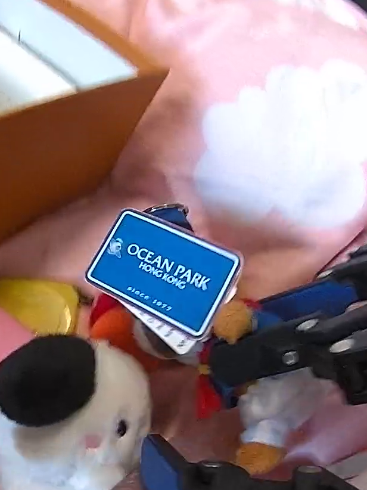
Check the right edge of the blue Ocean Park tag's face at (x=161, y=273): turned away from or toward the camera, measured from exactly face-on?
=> toward the camera
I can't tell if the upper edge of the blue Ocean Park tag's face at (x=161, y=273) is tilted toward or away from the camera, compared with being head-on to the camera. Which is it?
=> away from the camera
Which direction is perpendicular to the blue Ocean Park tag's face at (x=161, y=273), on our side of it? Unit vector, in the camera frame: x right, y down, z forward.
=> x=-0.27, y=-0.34, z=-0.90
